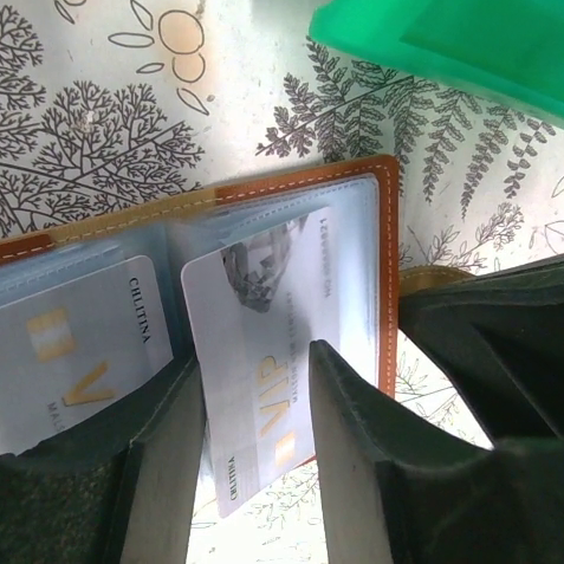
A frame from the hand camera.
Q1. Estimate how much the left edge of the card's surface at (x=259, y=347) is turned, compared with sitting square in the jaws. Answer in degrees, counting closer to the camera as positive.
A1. 36

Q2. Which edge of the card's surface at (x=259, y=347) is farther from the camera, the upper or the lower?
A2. lower

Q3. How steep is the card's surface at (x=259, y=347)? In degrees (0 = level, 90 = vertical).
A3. 12°

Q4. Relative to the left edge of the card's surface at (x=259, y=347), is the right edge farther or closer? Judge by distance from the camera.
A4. farther

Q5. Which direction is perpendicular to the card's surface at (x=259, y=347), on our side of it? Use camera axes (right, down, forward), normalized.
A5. x=0.61, y=0.36, z=-0.71

